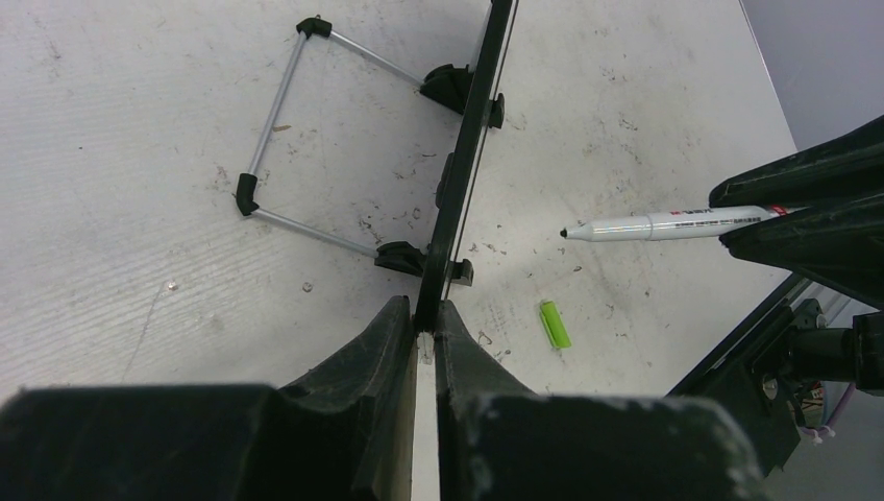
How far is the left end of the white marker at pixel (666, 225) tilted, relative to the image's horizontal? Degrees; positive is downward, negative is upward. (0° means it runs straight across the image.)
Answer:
5
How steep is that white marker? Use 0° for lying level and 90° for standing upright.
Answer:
29 degrees
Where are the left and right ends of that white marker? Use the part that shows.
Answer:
(560, 235) and (797, 213)
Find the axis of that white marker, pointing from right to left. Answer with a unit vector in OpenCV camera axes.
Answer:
[-1.00, 0.09, -0.01]
